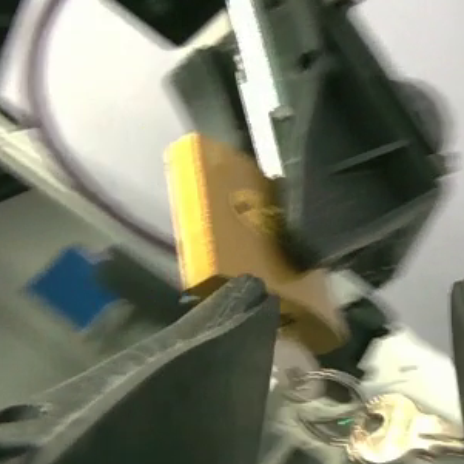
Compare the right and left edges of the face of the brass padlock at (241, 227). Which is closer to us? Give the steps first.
Normal (right, down, forward): x=0.70, y=-0.48, z=-0.52
Result: Left

